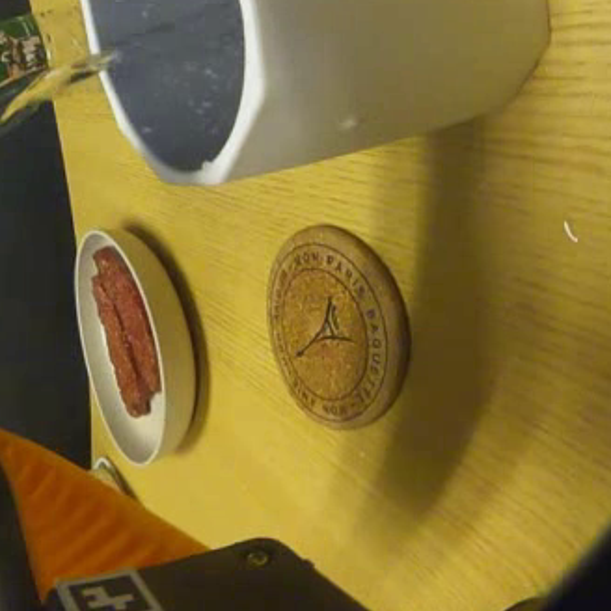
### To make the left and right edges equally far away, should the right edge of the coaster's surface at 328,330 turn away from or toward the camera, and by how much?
turn it 55 deg away from the camera

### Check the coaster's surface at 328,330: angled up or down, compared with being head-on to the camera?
down

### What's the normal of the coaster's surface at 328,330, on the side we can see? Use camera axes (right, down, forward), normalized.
x=-0.82, y=0.22, z=-0.53

